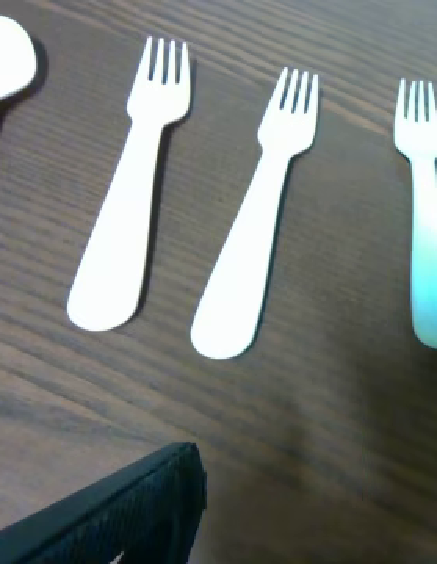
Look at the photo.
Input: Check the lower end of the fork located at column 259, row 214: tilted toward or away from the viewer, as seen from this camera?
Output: Toward the viewer
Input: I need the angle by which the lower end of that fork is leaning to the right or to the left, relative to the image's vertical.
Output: To the left by 17°
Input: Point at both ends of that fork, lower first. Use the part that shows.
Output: column 215, row 358 and column 304, row 70
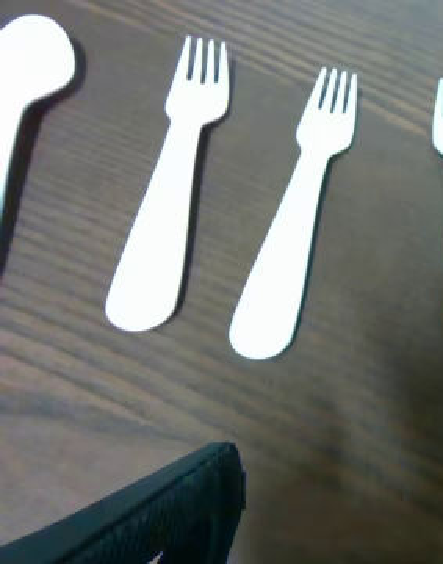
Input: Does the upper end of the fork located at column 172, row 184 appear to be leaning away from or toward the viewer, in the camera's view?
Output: Away from the viewer
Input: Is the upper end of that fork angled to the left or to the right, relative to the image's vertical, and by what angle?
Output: To the right by 14°
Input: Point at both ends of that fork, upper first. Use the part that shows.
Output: column 210, row 37 and column 135, row 331
